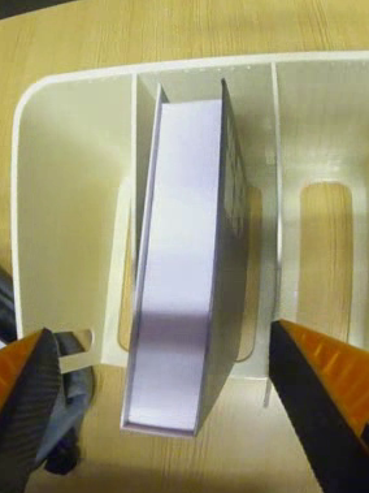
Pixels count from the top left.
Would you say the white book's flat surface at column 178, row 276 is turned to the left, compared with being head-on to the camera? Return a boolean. True
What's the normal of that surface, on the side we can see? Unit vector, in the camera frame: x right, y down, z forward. [-0.19, -0.11, -0.98]
